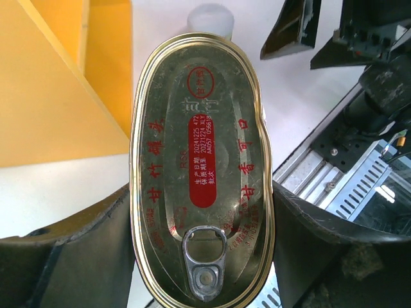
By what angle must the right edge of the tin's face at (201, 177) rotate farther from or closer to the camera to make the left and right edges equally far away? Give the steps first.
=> Normal (right, down, forward): x=0.05, y=-0.25, z=-0.97
Result: Turn it 2 degrees closer to the camera
